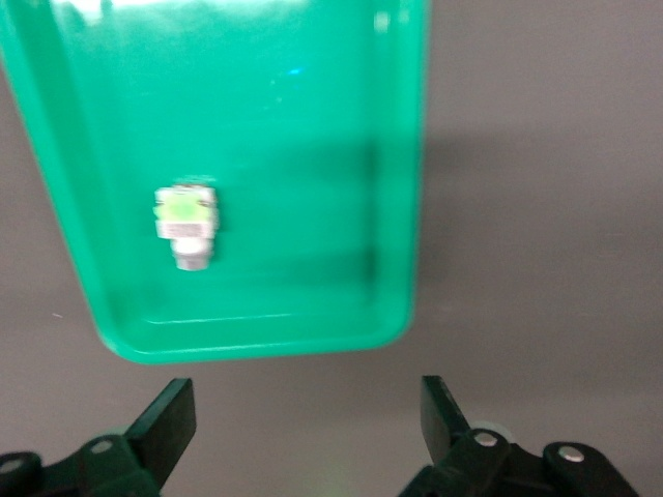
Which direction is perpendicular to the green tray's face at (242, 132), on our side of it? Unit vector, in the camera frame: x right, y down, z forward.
[0.06, 0.41, -0.91]
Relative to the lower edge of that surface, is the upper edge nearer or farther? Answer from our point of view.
Nearer.
